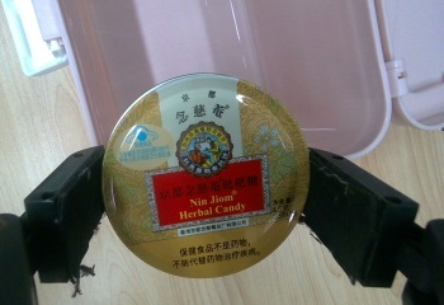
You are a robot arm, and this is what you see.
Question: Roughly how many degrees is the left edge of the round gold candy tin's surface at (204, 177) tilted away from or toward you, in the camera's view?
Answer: Toward me by 9 degrees

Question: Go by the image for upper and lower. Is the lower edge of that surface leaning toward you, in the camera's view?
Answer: No

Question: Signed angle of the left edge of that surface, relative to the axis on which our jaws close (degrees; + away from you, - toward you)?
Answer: -2

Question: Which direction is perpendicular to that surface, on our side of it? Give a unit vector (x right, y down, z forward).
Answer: (0.21, 0.18, -0.96)

